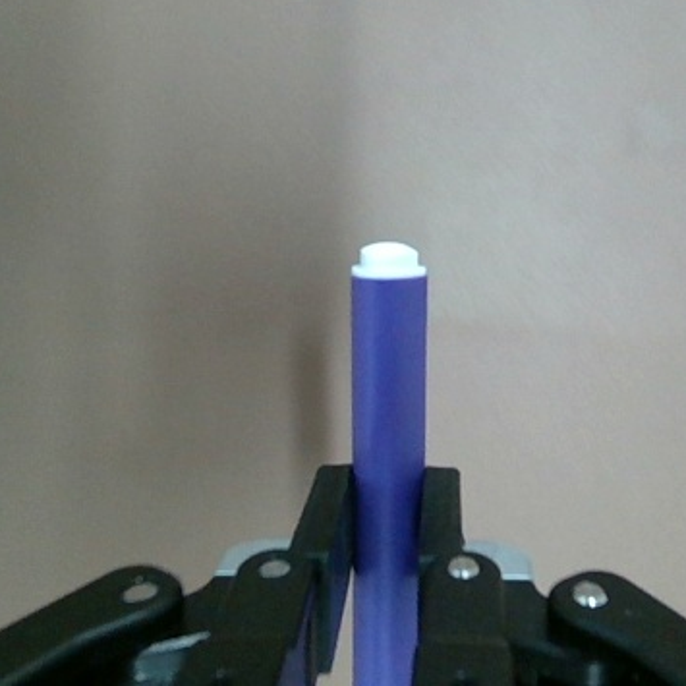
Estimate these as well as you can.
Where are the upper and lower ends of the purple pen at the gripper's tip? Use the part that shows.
(388, 242) and (387, 685)
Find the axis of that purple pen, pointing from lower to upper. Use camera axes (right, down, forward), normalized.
x=-0.01, y=-0.99, z=-0.17
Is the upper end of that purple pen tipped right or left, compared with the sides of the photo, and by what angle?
0 degrees
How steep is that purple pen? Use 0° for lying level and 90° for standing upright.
1 degree
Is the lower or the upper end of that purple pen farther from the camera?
Lower
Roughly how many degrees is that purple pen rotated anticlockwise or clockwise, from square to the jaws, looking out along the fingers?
1 degree clockwise
